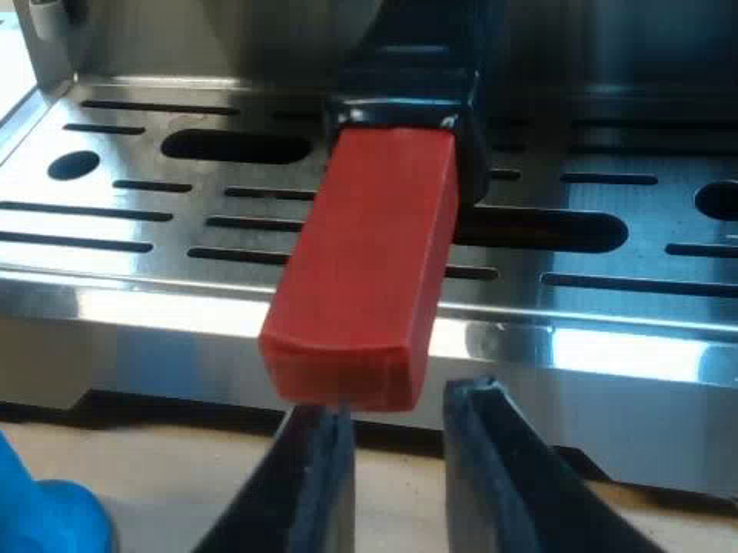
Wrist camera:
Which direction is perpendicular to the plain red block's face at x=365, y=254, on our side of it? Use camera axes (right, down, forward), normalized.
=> [-0.13, -0.68, -0.72]
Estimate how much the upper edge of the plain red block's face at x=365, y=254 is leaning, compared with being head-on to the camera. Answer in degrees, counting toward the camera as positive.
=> -45
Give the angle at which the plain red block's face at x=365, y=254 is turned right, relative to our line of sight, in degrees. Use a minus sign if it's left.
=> -11
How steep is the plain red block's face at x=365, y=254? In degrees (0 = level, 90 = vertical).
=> 4°
